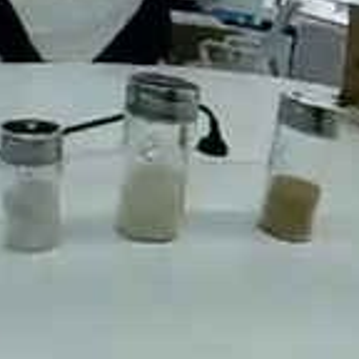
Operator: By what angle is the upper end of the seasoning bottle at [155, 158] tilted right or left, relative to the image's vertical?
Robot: 6 degrees right
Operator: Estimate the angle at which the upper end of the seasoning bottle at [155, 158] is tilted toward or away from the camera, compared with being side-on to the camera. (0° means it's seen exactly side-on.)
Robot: 20 degrees toward
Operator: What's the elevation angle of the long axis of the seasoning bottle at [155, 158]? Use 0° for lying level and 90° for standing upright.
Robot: 89 degrees
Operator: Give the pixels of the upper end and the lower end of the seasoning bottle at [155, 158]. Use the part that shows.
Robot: [163, 74] and [145, 241]
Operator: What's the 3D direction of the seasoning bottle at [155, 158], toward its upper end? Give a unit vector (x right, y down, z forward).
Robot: x=0.14, y=-0.92, z=-0.36
